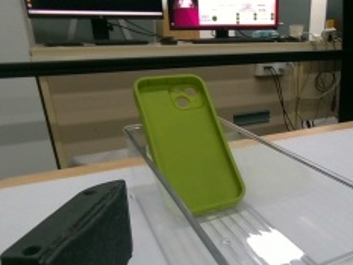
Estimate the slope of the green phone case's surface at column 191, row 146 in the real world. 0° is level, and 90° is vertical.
43°
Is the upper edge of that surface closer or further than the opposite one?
further
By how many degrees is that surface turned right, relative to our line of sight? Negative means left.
11
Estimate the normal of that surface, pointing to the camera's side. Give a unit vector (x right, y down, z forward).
(0.12, -0.54, -0.83)
